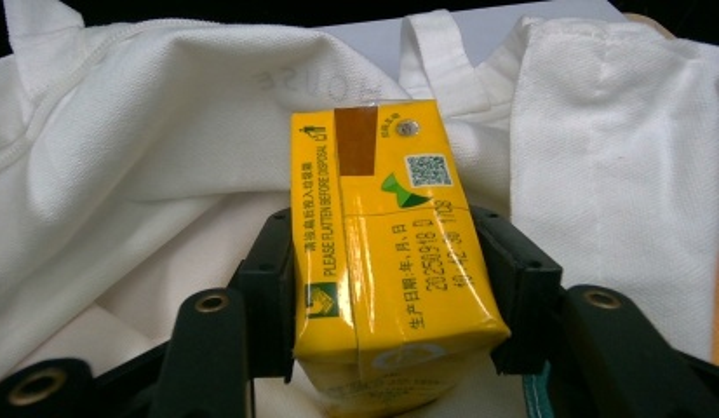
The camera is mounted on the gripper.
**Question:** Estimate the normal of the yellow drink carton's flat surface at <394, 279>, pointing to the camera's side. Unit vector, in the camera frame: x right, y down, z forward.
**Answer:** [-0.04, -0.36, -0.93]

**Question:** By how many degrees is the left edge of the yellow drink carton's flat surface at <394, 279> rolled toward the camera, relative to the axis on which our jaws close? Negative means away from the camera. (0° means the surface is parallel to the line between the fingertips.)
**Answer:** -4

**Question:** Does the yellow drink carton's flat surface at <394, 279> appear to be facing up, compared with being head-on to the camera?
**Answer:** yes

